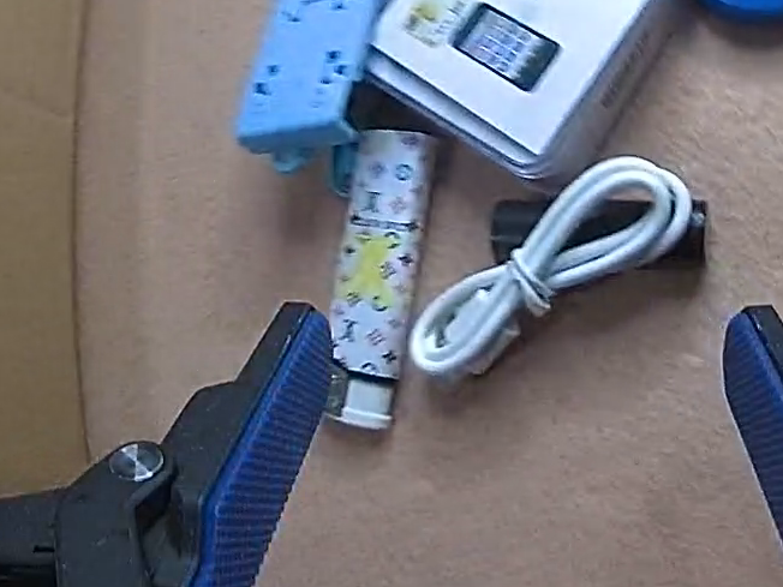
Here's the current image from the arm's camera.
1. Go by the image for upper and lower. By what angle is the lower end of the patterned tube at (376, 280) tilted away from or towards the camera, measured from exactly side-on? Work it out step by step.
Ends: lower (361, 431); upper (394, 129)
Axis, upper to lower (right, down, forward): x=-0.11, y=0.99, z=-0.03
Result: towards the camera by 3 degrees
